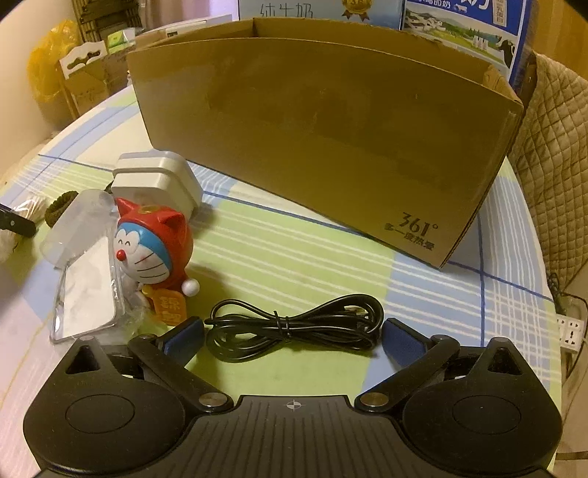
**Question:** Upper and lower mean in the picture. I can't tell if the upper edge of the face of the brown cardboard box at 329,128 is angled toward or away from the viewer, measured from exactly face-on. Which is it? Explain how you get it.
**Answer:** Normal (right, down, forward): x=-0.53, y=0.66, z=-0.53
Result: Toward the viewer.

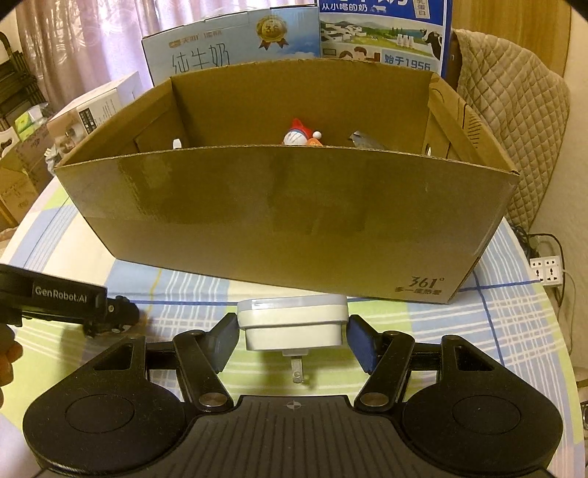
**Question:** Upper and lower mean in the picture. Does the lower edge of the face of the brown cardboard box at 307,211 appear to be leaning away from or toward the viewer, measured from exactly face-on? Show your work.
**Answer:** Normal (right, down, forward): x=-0.19, y=0.75, z=-0.63
Result: Away from the viewer.

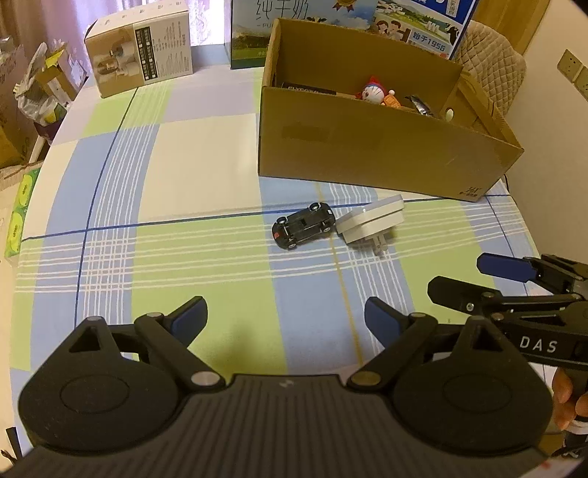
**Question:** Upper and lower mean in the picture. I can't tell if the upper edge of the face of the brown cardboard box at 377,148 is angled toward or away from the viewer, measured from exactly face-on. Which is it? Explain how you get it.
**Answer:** Normal (right, down, forward): x=-0.01, y=0.91, z=-0.42
Result: Toward the viewer.

